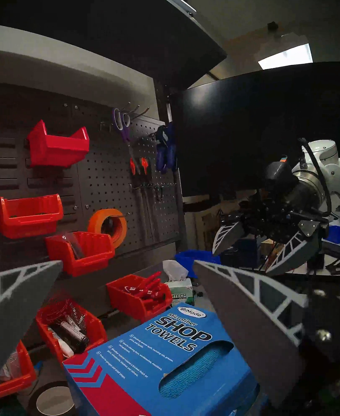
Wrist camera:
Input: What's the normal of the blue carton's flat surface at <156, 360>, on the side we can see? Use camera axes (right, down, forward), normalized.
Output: (-0.13, -0.99, -0.01)
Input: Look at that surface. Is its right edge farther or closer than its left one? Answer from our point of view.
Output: closer
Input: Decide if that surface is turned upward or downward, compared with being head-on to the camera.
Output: up
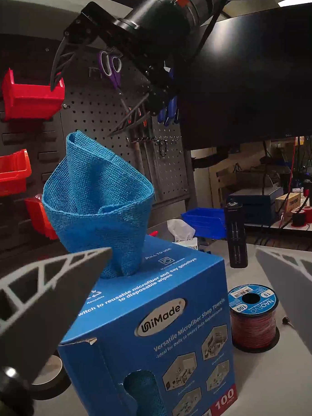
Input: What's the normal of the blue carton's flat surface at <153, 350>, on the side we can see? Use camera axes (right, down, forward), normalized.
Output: (0.56, 0.06, -0.83)
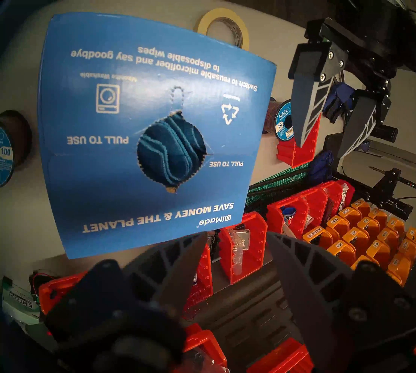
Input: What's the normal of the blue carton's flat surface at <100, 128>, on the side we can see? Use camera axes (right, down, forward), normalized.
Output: (0.44, 0.42, -0.79)
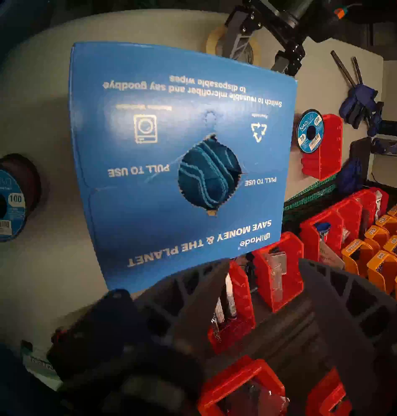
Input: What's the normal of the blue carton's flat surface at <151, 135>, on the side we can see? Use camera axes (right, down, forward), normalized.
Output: (0.37, 0.33, -0.87)
